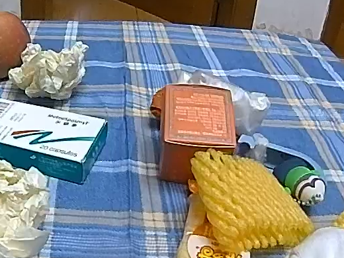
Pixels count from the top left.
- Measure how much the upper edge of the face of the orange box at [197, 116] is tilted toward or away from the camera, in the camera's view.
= 41° away from the camera.
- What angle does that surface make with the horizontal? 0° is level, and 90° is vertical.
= 17°.
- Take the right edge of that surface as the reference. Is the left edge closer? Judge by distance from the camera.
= Yes.
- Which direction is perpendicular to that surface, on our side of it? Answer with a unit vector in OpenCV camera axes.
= x=0.11, y=-0.62, z=-0.78
